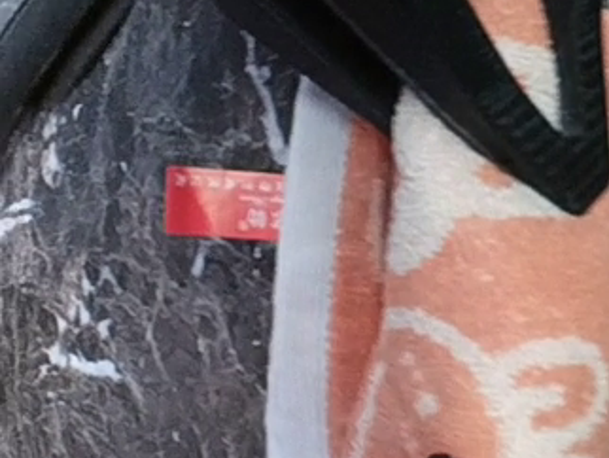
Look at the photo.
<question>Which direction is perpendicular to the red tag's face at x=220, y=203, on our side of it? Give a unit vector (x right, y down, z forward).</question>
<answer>[-0.49, -0.05, -0.87]</answer>
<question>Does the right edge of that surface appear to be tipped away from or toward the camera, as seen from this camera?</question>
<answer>Toward</answer>
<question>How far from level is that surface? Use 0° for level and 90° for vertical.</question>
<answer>1°</answer>
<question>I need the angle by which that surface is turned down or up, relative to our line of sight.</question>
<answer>7° up</answer>
